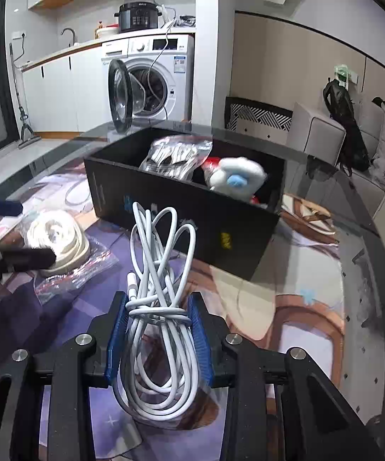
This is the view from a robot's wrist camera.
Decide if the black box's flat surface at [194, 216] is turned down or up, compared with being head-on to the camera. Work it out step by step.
Normal (right, down, forward): x=-0.41, y=0.58, z=-0.71
Result: Down
